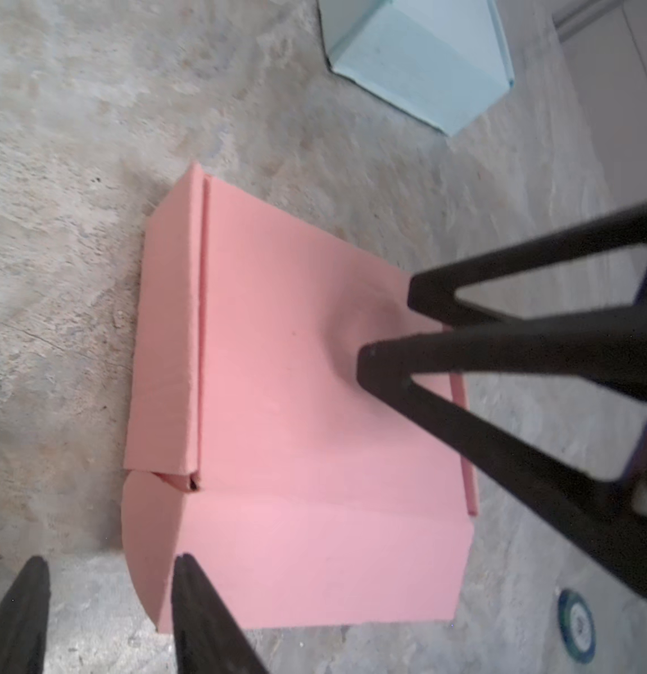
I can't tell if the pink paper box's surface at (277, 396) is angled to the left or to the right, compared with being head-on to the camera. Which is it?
Right.
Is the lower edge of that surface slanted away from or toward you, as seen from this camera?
Toward.
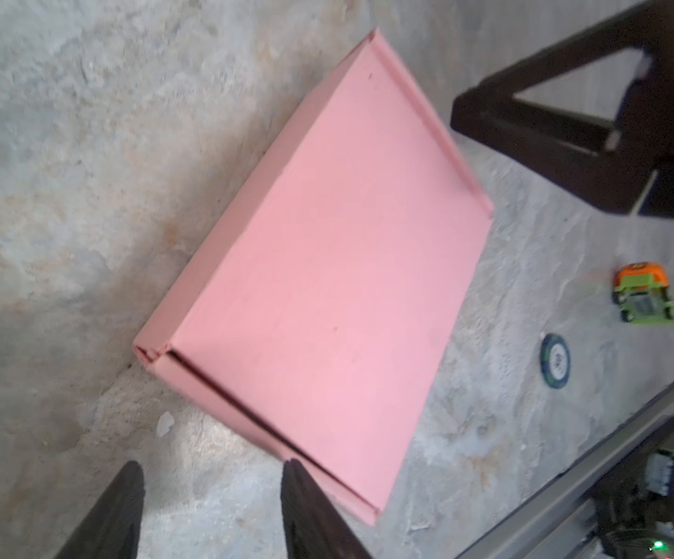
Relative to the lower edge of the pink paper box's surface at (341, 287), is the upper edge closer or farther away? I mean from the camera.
Farther away.
